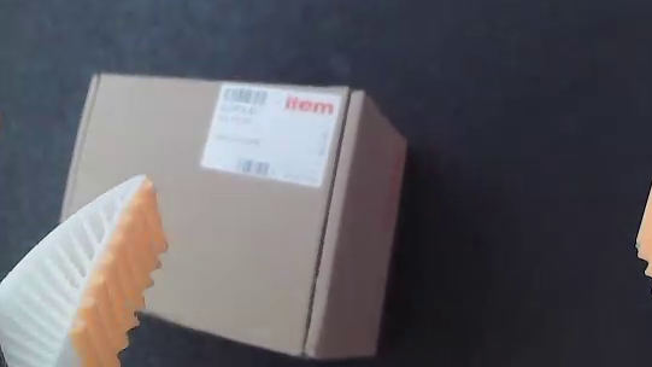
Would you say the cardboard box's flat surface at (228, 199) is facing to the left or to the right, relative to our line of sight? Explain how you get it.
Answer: Normal (right, down, forward): (-0.38, -0.25, -0.89)
Result: Left.
